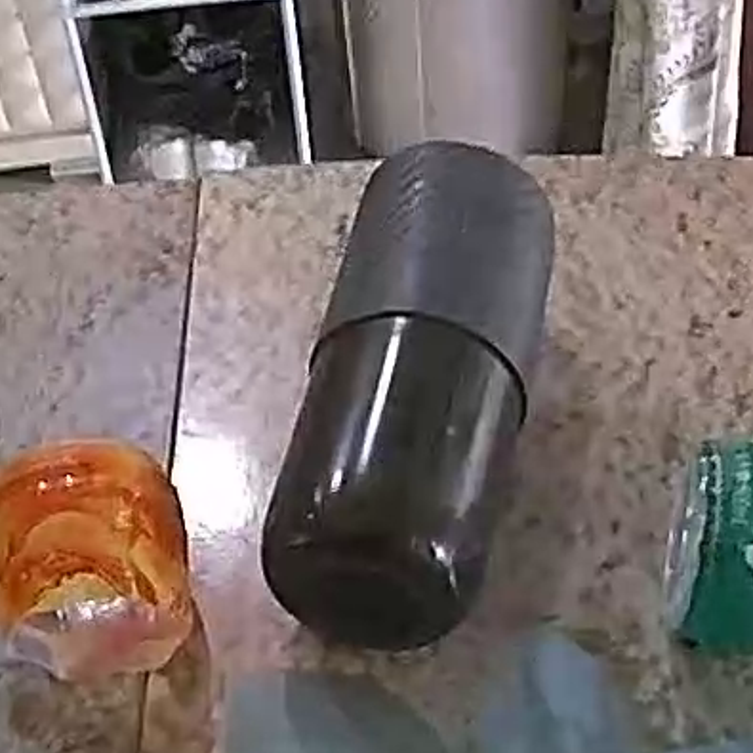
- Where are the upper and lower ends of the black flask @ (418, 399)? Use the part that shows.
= (475, 145) and (350, 651)
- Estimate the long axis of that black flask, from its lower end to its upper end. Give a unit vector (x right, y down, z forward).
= x=0.22, y=-0.80, z=0.56
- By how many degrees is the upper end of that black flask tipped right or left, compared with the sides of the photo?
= 14 degrees right
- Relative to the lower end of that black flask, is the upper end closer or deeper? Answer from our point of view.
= deeper
